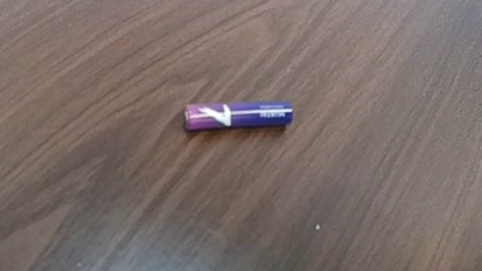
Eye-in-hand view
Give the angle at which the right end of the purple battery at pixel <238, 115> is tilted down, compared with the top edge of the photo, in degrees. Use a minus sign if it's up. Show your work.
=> Ends: right <292, 114>; left <184, 118>
Result: -2
